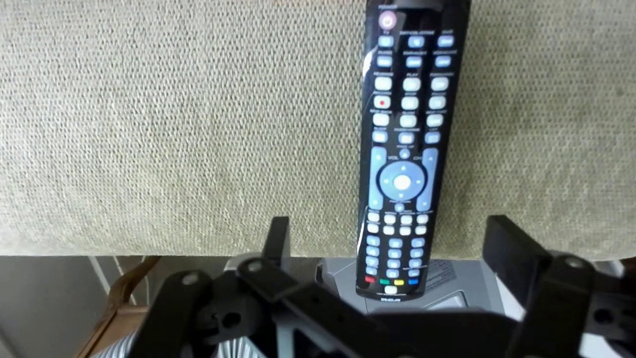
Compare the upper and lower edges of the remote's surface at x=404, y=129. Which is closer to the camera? upper
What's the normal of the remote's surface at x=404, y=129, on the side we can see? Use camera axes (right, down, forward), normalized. x=-0.04, y=0.50, z=-0.87
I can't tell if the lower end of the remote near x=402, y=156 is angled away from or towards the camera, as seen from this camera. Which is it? away
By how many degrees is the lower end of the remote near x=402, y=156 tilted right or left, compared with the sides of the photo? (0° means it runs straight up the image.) left by 7 deg
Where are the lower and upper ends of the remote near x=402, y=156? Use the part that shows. x=385, y=301 and x=421, y=0
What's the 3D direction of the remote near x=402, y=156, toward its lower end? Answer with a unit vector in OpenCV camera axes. x=0.01, y=0.87, z=0.50
